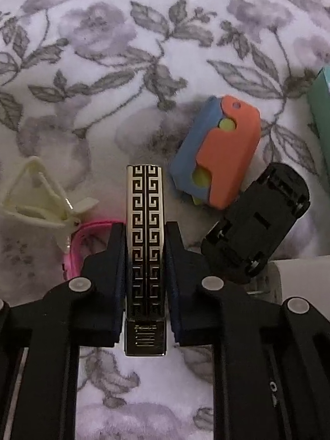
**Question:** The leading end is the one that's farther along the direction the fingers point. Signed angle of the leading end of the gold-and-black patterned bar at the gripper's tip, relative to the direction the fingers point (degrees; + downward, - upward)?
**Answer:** -56

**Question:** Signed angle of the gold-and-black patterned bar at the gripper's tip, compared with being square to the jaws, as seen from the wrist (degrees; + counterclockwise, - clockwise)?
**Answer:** -1

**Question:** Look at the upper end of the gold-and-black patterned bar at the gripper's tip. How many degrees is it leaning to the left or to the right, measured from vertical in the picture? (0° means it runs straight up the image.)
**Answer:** right by 1°

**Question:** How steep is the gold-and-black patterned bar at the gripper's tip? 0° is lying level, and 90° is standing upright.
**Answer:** 4°

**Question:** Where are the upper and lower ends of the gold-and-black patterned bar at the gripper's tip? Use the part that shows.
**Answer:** (x=146, y=164) and (x=145, y=356)

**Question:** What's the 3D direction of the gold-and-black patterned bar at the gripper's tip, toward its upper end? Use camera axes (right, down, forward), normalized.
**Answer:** (-0.01, -0.99, 0.10)

